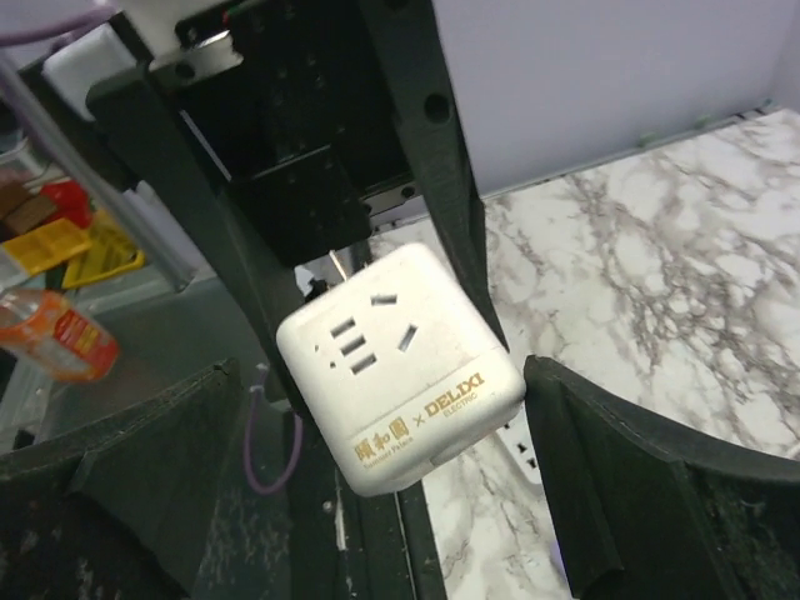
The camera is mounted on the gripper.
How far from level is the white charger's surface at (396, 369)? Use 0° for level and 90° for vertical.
18 deg
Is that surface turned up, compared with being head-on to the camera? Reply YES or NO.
YES
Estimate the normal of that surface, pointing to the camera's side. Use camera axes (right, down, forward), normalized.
(-0.18, -0.35, -0.92)
